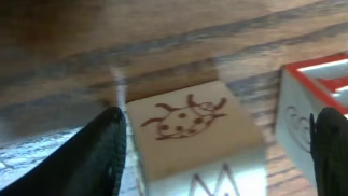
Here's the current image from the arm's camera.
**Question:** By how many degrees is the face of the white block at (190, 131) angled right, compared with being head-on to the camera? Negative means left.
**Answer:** -8

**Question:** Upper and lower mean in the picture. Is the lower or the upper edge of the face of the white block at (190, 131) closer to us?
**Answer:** Lower.

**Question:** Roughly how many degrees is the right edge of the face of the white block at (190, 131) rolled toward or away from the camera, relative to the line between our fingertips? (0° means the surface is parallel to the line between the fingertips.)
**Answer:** Toward by 4 degrees.

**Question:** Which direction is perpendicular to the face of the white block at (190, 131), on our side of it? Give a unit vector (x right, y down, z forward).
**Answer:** x=-0.11, y=-0.81, z=-0.58

